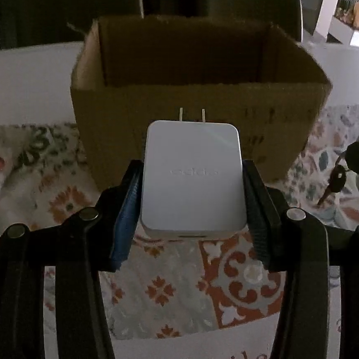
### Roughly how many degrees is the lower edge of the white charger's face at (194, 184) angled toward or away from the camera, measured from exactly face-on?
Toward by 18 degrees

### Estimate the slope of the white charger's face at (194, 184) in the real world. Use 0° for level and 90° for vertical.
15 degrees

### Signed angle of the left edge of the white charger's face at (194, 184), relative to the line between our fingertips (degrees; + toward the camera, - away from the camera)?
4

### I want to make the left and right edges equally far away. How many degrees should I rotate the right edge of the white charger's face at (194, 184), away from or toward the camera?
Turn it toward the camera by 6 degrees

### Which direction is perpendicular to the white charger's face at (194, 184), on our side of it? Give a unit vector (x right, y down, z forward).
x=0.04, y=-0.33, z=-0.94

